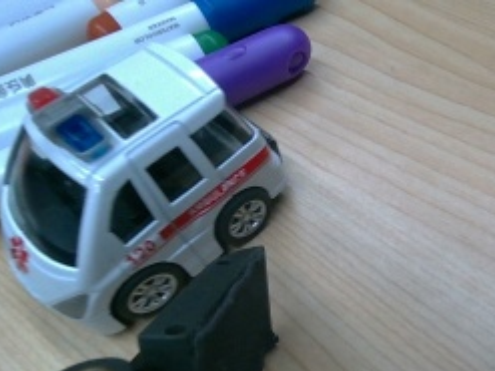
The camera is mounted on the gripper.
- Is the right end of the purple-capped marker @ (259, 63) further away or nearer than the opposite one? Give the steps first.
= Ends: right (308, 38); left (210, 87)
Axis, left to right (right, down, forward): (0.84, -0.53, 0.13)
Result: Further away
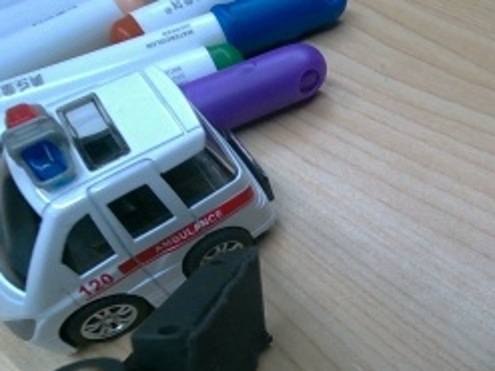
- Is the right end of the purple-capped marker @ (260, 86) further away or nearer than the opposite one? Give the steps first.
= Ends: right (324, 61); left (194, 113)
Axis, left to right (right, down, forward): (0.89, -0.44, 0.09)
Result: Further away
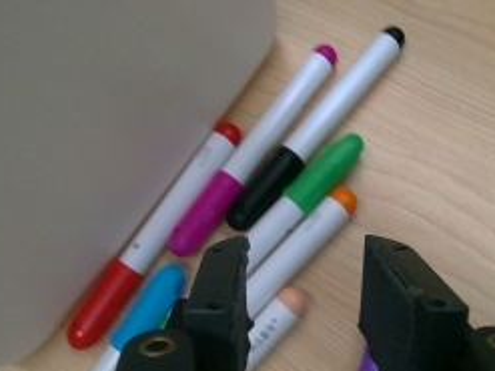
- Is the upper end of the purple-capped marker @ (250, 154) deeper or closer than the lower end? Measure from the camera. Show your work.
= Ends: upper (331, 48); lower (174, 253)
Axis, lower to upper (right, down, forward): (0.59, -0.78, 0.21)
Result: Deeper
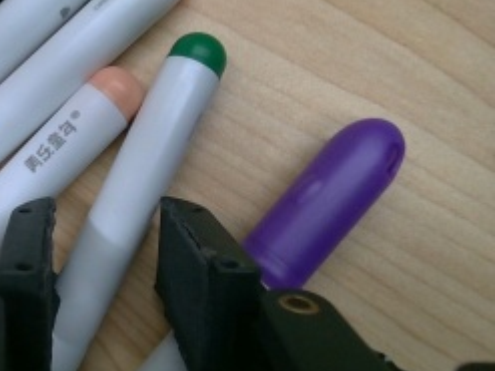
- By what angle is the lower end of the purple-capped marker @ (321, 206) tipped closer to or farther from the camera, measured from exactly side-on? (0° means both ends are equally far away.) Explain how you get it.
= Ends: lower (261, 281); upper (389, 122)
Axis, upper to lower (right, down, forward): (-0.58, 0.78, -0.22)
Result: Closer to the camera by 16°
